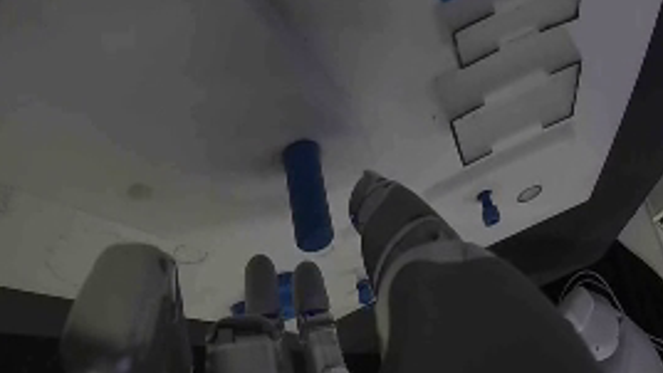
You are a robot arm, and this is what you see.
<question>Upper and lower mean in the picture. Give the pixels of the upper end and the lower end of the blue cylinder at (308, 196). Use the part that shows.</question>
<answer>(299, 141) and (317, 250)</answer>
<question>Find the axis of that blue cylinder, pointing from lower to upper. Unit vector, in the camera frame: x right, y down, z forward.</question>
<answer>(-0.20, -0.84, 0.50)</answer>
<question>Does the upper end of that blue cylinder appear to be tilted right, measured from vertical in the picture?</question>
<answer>No</answer>
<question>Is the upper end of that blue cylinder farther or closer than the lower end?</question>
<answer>Farther</answer>
